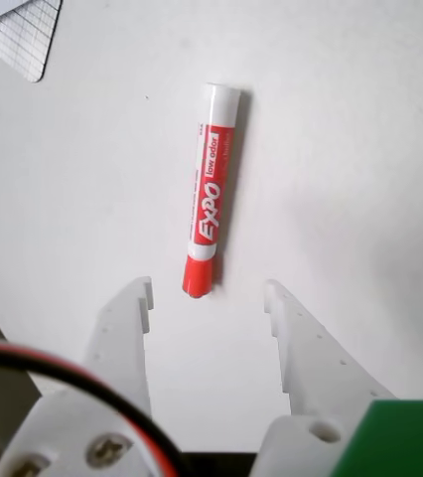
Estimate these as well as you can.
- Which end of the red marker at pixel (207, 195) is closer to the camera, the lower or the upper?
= upper
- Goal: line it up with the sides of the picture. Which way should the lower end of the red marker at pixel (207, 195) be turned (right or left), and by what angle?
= turn it 8° right
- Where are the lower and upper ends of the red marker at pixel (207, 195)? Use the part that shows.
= (193, 297) and (222, 85)
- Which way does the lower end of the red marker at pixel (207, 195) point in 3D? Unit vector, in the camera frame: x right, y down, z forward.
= x=-0.13, y=0.89, z=0.44
